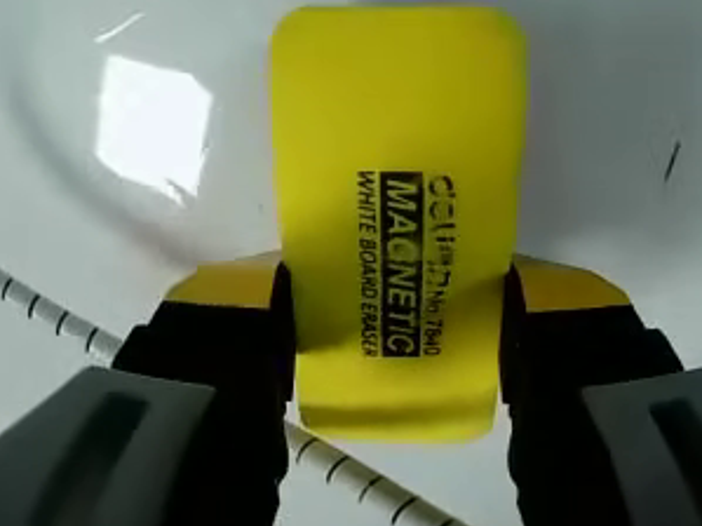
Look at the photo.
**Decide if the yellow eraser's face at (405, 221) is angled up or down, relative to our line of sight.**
Down.

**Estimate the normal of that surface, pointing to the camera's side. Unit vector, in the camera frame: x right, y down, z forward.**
(-0.10, 0.43, -0.90)

